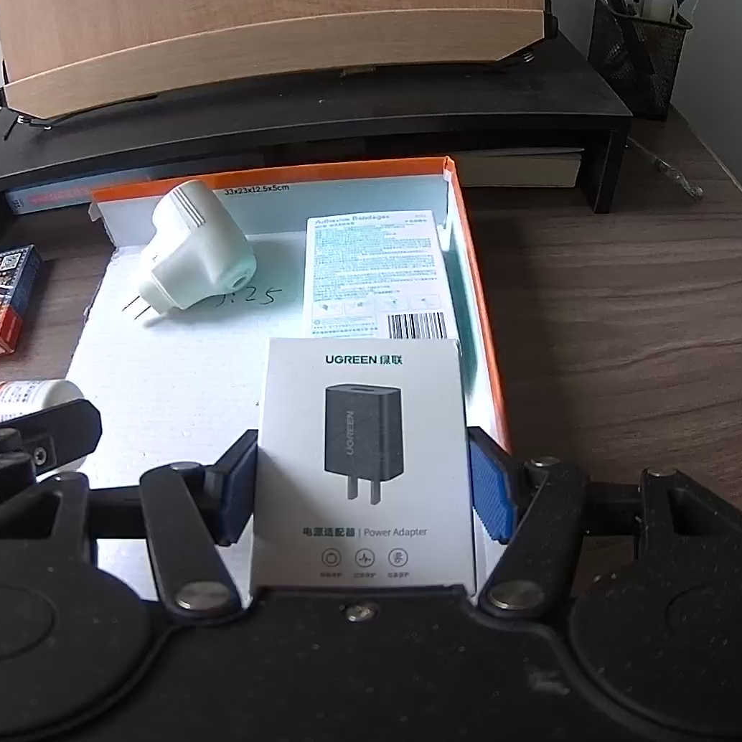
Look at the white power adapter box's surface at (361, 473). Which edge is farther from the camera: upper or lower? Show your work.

Normal (right, down, forward): x=0.02, y=-0.46, z=-0.89
Result: the upper edge

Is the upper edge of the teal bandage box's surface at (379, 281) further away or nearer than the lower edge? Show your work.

Normal (right, down, forward): x=-0.05, y=-0.55, z=-0.84
Result: further away

